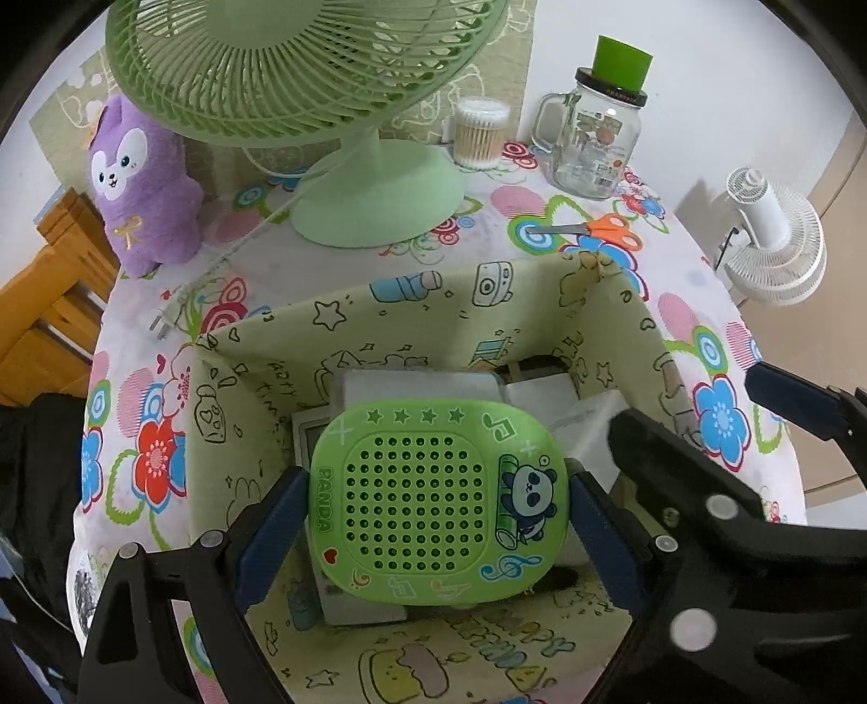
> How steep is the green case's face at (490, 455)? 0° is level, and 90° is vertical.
3°.
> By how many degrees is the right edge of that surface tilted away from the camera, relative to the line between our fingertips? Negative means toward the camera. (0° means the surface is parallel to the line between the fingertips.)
-1
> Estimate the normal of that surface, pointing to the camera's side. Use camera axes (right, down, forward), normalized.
(-0.02, -0.42, -0.91)
